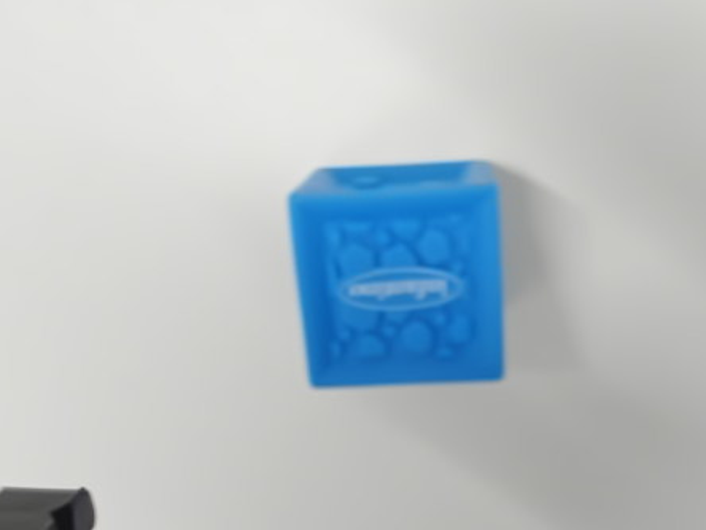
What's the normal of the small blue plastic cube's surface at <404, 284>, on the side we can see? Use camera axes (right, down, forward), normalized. (-0.09, 0.21, -0.97)
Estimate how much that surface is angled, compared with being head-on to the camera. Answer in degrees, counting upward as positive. -13
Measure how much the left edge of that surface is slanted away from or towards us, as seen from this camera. away from us by 1 deg
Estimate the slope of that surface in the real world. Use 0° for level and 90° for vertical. 2 deg
